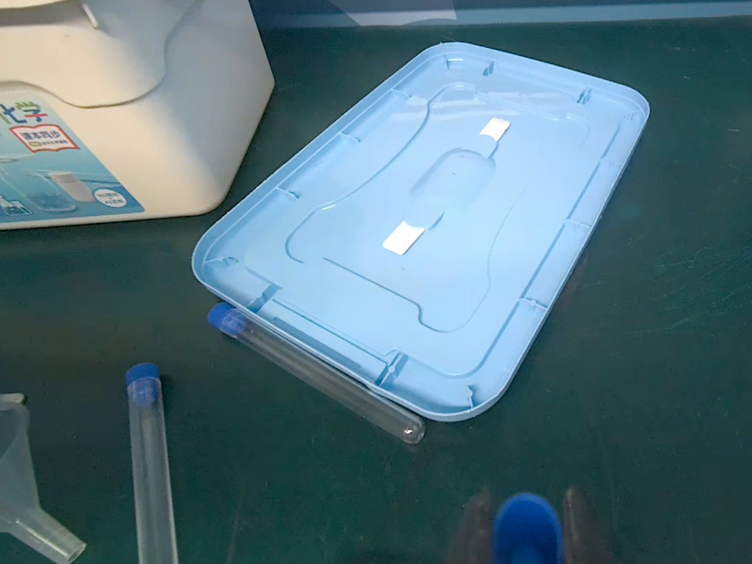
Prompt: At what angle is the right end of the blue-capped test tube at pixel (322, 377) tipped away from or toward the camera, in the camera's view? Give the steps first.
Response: Ends: right (422, 437); left (211, 310)
Axis, left to right (right, down, forward): (0.76, 0.37, -0.53)
Result: 34 degrees toward.

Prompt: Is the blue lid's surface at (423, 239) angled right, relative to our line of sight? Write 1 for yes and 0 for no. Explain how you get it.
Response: Normal (right, down, forward): (-0.24, -0.59, -0.77)
Result: 0

